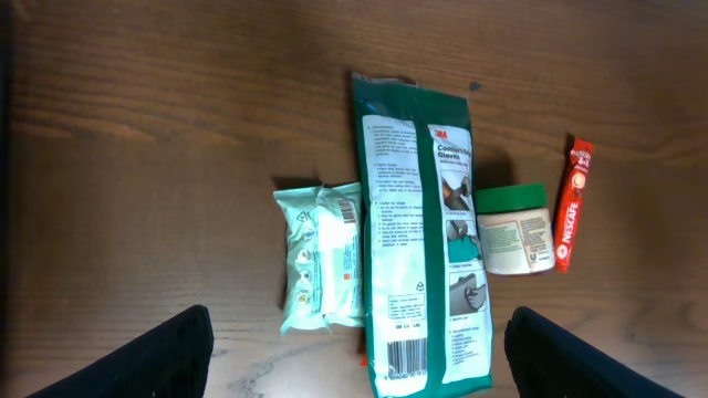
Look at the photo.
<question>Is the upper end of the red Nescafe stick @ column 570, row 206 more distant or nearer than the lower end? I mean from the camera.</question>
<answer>More distant</answer>
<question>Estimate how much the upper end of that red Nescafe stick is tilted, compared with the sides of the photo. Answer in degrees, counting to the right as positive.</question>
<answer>10</answer>
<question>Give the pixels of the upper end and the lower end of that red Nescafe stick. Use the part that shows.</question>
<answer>column 582, row 138 and column 558, row 271</answer>
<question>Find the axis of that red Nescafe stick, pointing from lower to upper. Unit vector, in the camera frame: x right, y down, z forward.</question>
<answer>x=0.23, y=-0.97, z=0.08</answer>
